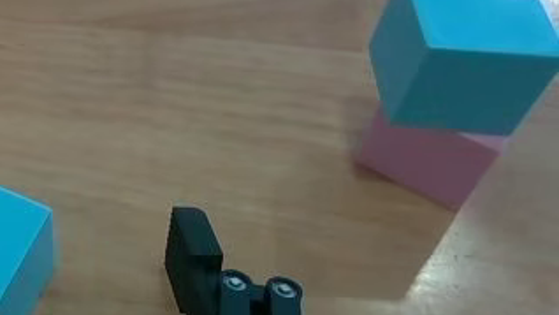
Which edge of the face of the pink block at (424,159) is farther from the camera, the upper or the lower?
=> the lower edge
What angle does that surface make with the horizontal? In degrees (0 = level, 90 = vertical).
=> 89 degrees
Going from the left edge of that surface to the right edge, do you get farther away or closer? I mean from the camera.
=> closer
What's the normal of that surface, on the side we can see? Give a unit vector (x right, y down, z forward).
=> [-0.44, 0.68, -0.59]
